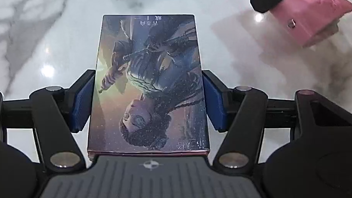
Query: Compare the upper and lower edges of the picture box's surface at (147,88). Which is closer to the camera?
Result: The lower edge
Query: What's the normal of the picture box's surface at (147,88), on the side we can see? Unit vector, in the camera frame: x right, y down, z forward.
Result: x=0.05, y=-0.45, z=-0.89
